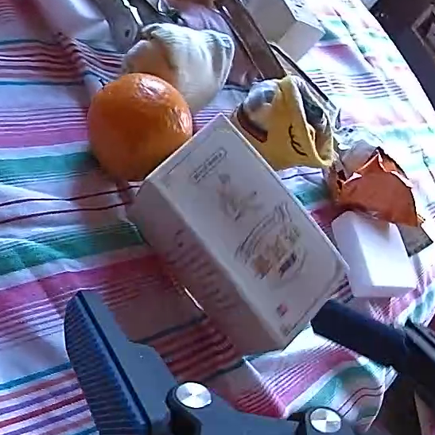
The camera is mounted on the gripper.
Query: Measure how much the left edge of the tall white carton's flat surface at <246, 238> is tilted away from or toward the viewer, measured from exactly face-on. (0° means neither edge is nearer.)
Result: Toward the viewer by 16°.
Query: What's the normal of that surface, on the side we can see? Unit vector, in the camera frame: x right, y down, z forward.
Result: (0.22, -0.17, -0.96)
